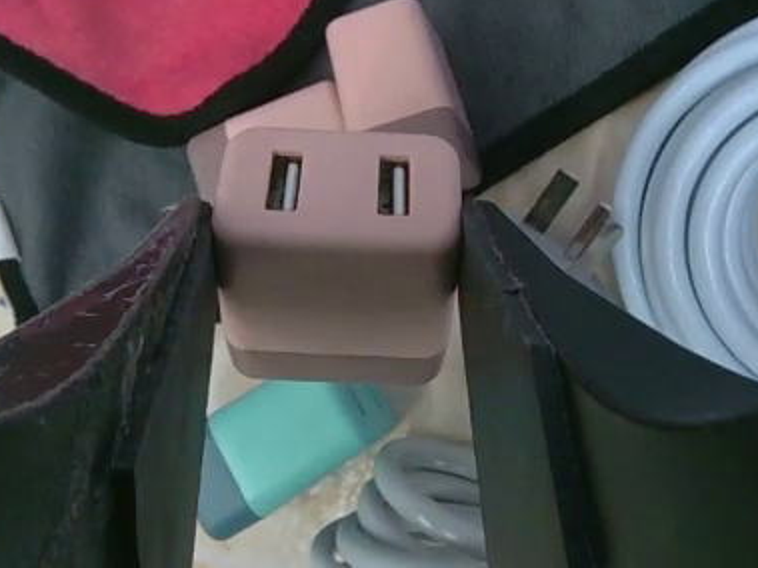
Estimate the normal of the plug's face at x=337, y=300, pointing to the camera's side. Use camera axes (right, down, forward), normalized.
x=-0.03, y=0.78, z=-0.62
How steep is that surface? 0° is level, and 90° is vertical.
53 degrees
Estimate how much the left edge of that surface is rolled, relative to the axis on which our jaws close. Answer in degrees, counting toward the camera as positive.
-2
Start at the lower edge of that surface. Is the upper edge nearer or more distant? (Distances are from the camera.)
nearer
